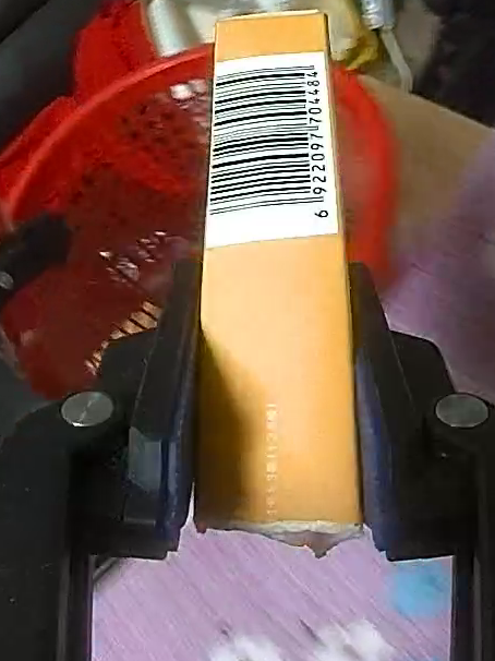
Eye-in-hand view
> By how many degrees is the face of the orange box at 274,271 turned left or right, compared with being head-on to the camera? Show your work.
Normal (right, down, forward): [-0.13, -0.37, -0.92]
Result: Left by 6°.
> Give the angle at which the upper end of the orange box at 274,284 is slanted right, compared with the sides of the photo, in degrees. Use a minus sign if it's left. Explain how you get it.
Ends: upper 266,13; lower 280,552
Result: -1
